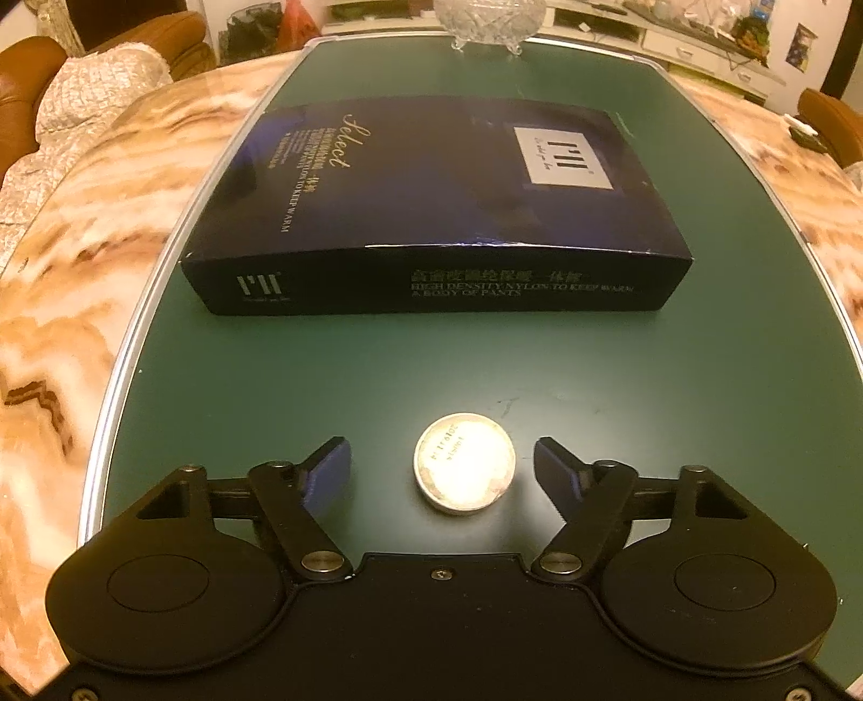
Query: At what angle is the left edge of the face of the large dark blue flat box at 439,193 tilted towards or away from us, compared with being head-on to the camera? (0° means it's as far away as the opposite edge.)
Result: 2 degrees towards us
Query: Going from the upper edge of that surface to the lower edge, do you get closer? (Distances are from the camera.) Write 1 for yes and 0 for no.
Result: 1
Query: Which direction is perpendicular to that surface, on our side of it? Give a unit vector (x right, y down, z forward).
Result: x=0.00, y=-0.48, z=-0.88
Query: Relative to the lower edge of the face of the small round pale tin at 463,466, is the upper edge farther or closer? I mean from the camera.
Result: Farther
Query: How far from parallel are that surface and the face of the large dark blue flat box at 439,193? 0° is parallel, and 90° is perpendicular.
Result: 1 degree
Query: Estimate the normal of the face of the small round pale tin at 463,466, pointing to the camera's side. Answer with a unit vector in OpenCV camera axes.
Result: x=0.00, y=-0.49, z=-0.87
